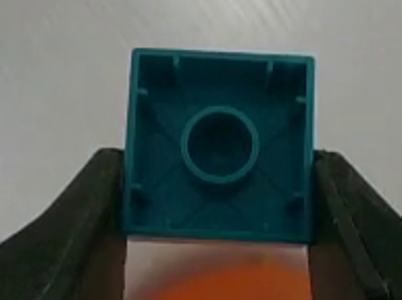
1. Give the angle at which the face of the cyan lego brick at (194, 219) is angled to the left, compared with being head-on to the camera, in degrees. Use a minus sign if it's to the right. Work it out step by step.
Normal (right, down, forward): (-0.02, -0.27, -0.96)
Result: 1
